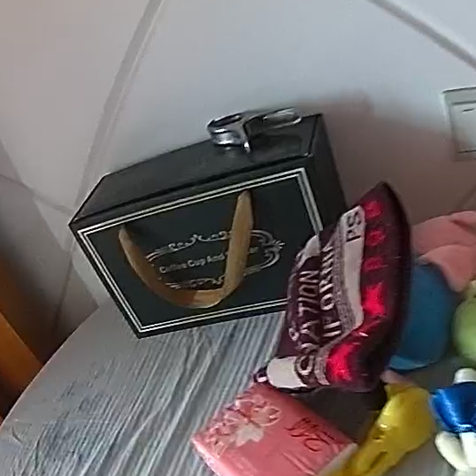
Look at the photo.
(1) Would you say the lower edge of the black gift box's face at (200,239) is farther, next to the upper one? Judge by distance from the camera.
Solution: yes
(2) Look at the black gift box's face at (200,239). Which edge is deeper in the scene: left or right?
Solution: the left edge
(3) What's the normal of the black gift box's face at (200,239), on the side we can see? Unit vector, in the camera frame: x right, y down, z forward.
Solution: (-0.22, 0.57, -0.79)
